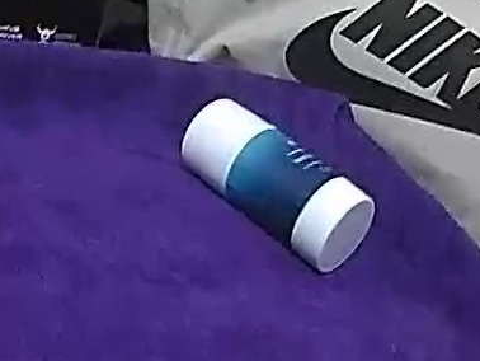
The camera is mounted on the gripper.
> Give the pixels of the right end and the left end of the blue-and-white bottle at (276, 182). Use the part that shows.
(359, 247) and (189, 121)
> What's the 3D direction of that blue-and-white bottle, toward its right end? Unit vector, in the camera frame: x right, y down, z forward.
x=0.73, y=0.52, z=-0.44
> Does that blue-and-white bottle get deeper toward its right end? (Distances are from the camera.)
no
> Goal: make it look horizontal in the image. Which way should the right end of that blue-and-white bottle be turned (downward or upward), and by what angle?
turn it 36 deg up
